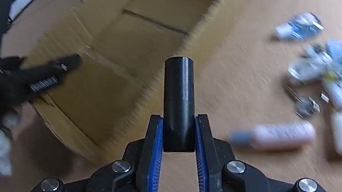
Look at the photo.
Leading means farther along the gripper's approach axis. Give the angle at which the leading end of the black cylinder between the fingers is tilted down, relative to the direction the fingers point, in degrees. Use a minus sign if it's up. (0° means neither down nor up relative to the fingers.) -50
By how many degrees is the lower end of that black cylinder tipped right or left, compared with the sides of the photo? 1 deg right
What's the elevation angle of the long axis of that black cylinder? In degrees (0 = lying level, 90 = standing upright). 10 deg
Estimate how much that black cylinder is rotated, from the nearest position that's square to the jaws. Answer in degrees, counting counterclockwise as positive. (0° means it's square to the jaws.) 1
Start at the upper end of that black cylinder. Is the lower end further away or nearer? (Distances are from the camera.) Nearer
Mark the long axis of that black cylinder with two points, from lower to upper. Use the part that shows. (x=179, y=152) and (x=178, y=56)
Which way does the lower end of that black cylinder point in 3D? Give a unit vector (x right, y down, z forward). (0.00, 0.96, -0.29)
